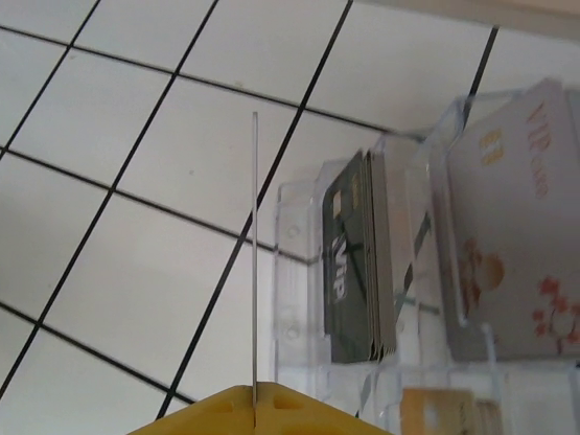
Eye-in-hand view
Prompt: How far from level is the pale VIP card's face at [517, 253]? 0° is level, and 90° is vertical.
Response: 52°

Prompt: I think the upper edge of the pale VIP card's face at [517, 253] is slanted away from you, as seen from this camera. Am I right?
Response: yes

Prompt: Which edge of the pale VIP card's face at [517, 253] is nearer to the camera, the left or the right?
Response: the right edge

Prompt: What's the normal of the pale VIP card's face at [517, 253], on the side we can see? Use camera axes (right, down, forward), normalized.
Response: (-0.83, -0.23, -0.52)

